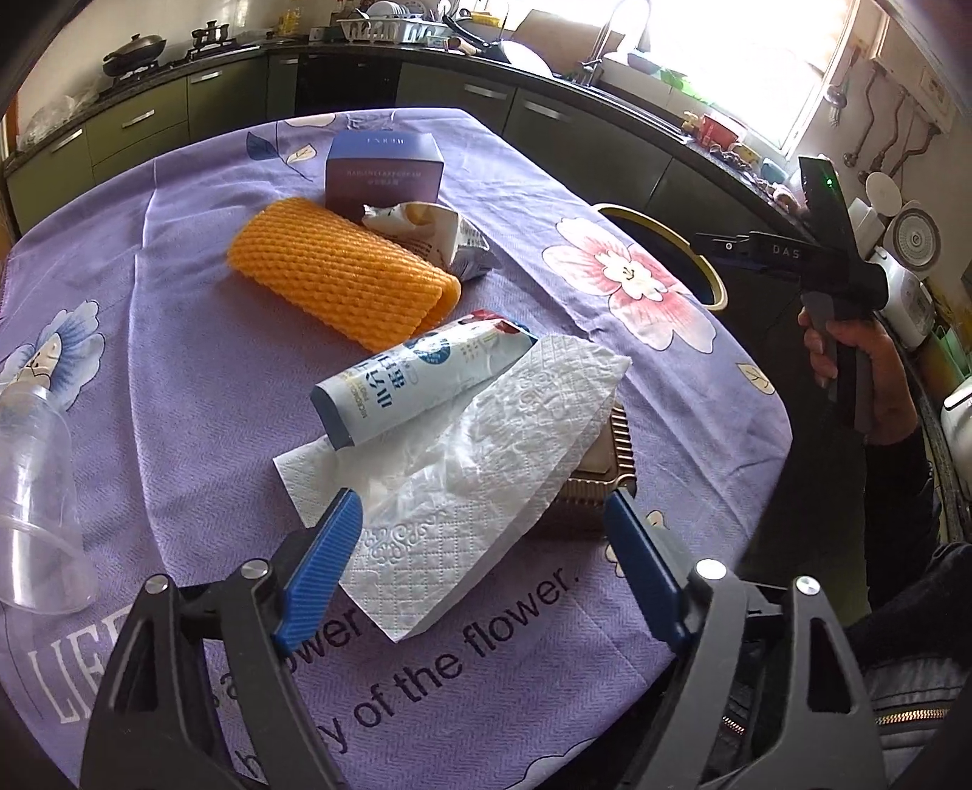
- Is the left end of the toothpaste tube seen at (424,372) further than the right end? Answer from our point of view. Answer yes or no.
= No.
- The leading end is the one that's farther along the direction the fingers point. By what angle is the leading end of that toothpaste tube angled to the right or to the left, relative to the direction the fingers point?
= 39° right.
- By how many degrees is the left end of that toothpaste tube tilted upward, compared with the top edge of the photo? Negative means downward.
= -27
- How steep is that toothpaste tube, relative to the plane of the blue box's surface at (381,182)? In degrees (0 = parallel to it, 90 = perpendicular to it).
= 34°.
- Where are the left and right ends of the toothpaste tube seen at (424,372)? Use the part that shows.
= (322,425) and (528,322)
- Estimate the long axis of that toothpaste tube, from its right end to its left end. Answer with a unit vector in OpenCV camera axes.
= [-0.60, 0.39, -0.70]
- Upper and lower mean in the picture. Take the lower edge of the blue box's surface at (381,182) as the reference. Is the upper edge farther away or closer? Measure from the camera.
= Closer.
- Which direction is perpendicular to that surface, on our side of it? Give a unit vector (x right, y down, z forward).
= [0.25, 0.76, -0.60]
